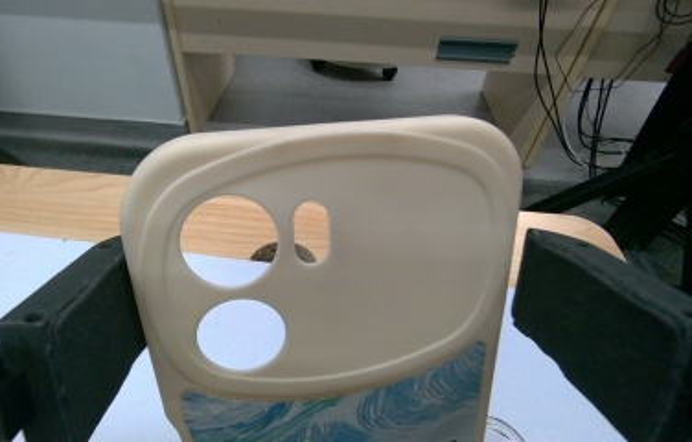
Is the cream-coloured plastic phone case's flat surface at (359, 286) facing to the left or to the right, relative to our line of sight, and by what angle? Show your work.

Normal (right, down, forward): (0.20, 0.34, -0.92)
Result: right by 15 degrees

